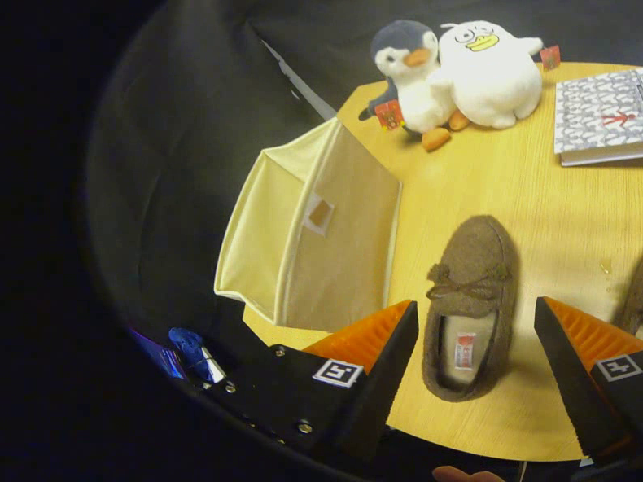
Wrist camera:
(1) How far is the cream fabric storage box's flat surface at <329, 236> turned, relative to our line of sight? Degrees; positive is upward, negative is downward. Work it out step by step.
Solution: Normal (right, down, forward): [0.66, -0.01, -0.75]
Result: 2
